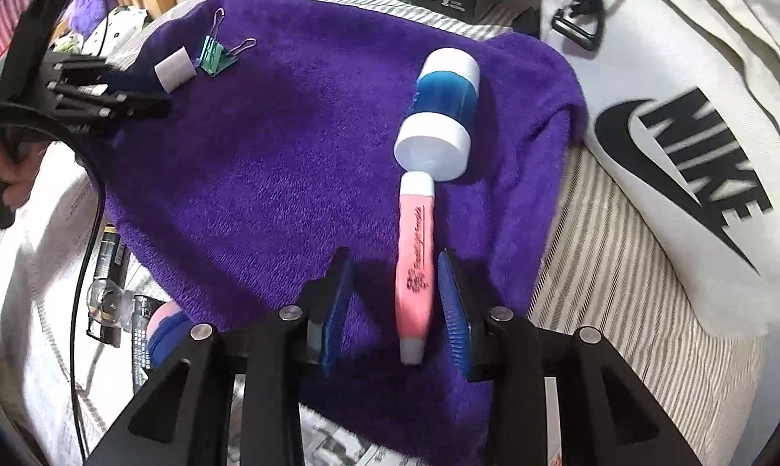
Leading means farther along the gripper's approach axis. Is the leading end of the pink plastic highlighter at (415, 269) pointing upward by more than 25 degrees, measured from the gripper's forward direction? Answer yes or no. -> yes
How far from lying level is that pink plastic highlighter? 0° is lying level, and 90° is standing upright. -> 0 degrees
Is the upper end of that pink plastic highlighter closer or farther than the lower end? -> farther
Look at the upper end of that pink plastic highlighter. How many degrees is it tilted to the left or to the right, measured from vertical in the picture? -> to the right by 2 degrees
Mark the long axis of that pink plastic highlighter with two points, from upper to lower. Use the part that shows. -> (417, 173) and (411, 365)
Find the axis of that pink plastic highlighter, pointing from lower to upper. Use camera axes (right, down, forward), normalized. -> [0.06, -0.93, 0.37]
